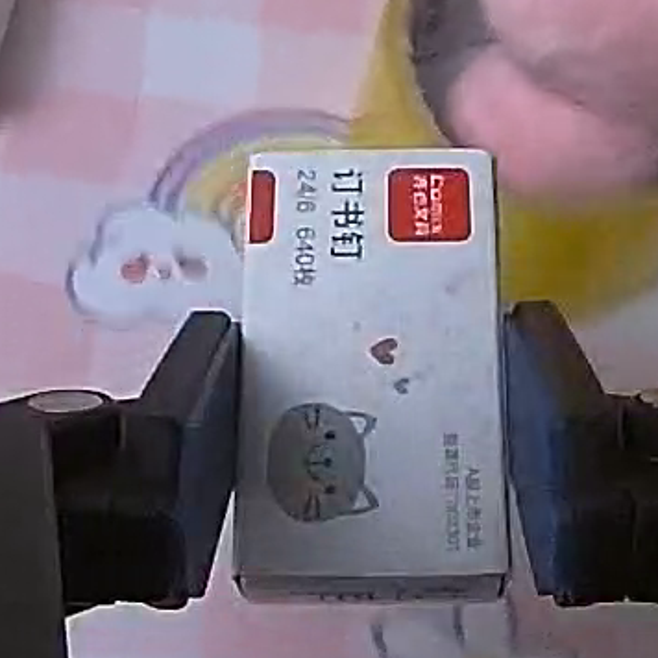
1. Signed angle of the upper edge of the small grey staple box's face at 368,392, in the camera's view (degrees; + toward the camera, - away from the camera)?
-19
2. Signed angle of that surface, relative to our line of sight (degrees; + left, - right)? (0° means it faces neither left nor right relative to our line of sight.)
3
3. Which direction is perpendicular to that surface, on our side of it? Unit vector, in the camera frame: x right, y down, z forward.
[-0.07, -0.37, -0.93]
